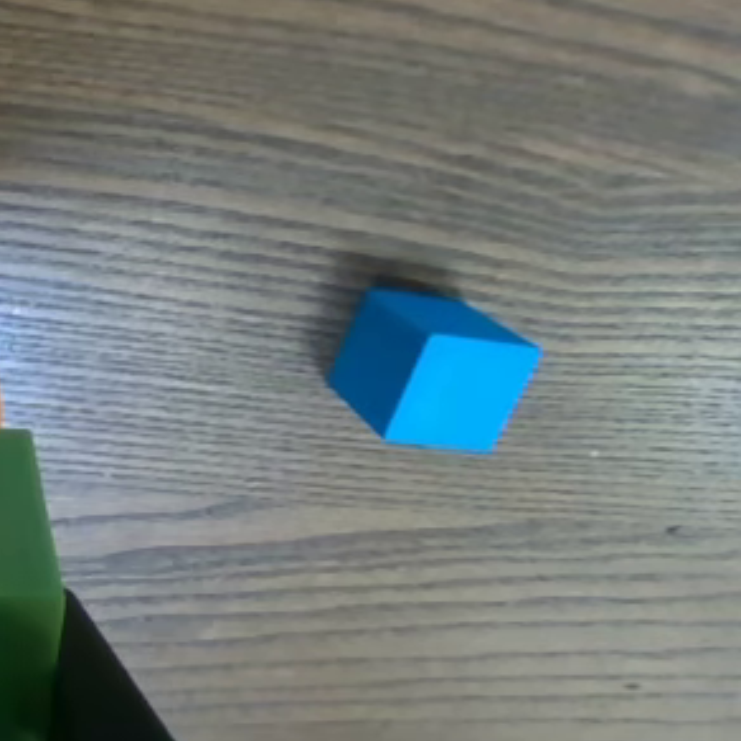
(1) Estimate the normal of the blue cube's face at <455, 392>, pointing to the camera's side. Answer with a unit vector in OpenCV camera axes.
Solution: x=0.44, y=0.43, z=-0.79
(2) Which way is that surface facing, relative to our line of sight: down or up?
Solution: down
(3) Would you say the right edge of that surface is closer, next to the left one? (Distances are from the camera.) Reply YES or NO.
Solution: NO
